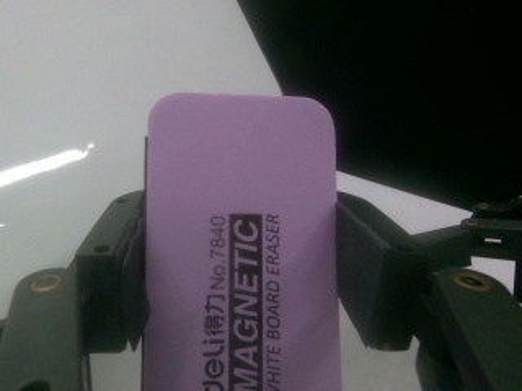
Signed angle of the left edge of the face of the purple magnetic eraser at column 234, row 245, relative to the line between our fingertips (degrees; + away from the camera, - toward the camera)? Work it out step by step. Normal (right, down, forward): x=0.21, y=-0.10, z=-0.97
Line between the fingertips: x=0.99, y=0.00, z=0.16
Result: -3
